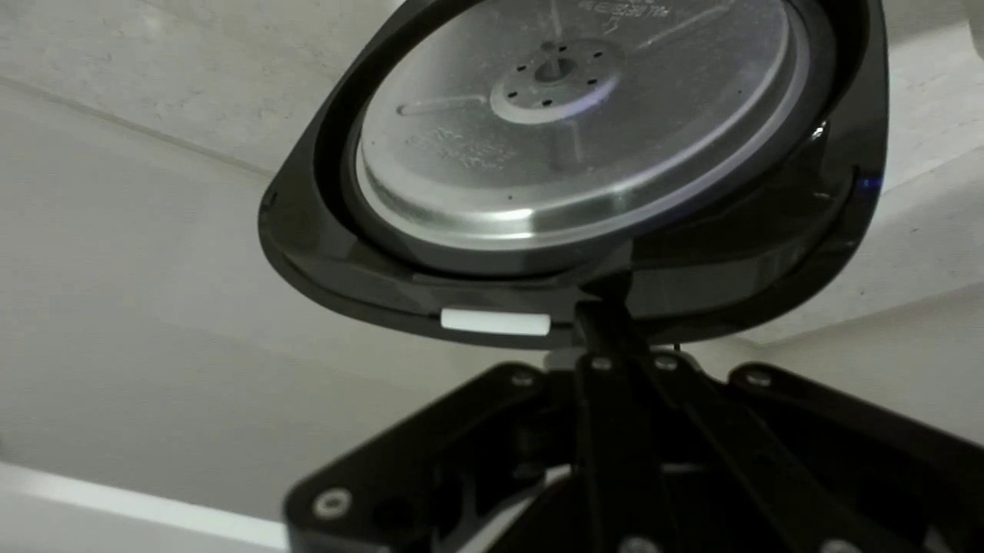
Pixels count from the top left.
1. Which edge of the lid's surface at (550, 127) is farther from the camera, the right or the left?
The left edge
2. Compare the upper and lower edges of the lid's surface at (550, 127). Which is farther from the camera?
The upper edge
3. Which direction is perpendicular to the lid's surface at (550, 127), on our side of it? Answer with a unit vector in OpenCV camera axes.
[-0.32, -0.62, -0.72]
